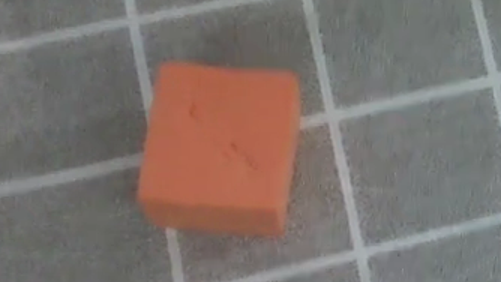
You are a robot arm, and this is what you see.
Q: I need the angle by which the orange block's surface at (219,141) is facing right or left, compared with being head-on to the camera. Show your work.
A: Normal (right, down, forward): x=0.02, y=-0.27, z=-0.96
Result: 0 degrees
